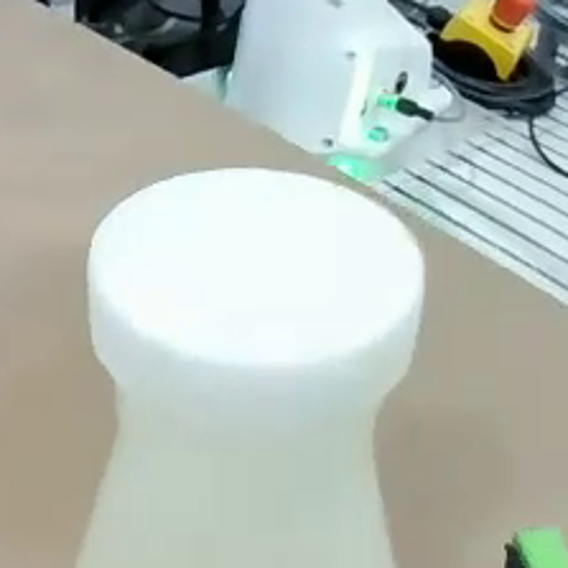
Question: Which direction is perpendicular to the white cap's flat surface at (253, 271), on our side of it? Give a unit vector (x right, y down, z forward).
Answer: x=0.07, y=-0.80, z=-0.59

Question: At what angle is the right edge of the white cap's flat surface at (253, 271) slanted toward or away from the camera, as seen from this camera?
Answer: Away from the camera by 5 degrees

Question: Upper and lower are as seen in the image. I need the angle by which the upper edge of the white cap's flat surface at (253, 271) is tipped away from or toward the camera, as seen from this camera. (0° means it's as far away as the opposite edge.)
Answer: Away from the camera by 54 degrees

